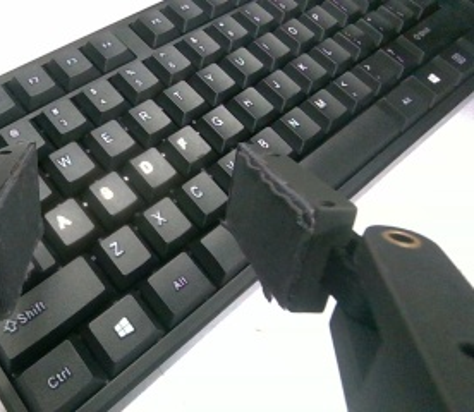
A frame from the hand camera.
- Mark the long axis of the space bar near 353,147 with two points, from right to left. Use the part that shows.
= 395,112 and 316,178
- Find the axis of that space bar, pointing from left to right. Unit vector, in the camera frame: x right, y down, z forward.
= [0.65, -0.53, 0.55]
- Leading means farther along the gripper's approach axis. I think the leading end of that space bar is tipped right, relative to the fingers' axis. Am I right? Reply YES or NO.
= YES
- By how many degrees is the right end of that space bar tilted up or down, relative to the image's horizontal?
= 40 degrees up
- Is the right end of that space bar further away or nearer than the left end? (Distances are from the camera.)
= further away
